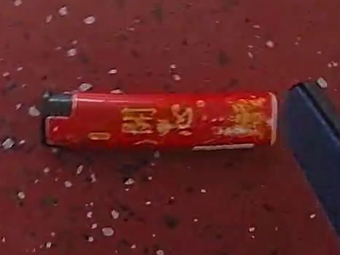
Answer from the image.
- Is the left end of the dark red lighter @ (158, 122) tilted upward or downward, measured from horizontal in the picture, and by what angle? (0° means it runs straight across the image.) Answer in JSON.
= {"direction": "none", "degrees": 0}
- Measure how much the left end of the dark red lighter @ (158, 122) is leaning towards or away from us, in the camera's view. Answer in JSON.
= {"direction": "towards", "degrees": 3}
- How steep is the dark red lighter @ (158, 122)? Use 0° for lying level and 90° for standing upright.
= 1°
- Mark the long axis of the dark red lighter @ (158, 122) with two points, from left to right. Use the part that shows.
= (39, 119) and (277, 118)
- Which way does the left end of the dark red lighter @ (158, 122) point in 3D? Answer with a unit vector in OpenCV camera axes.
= x=-1.00, y=0.00, z=-0.07
